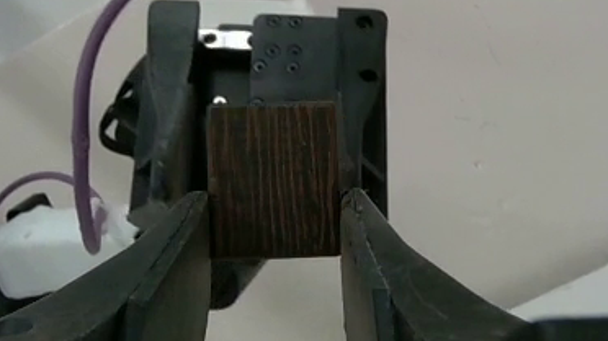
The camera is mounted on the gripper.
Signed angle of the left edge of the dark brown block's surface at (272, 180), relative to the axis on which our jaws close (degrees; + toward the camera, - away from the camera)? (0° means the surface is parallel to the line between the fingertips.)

0

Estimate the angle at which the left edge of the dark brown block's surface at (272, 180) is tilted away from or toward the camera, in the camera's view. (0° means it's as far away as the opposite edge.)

Away from the camera by 3 deg.

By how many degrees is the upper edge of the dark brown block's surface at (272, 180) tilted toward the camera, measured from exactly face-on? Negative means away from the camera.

2

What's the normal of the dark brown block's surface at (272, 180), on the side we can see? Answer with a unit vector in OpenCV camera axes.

(-0.01, 0.01, -1.00)

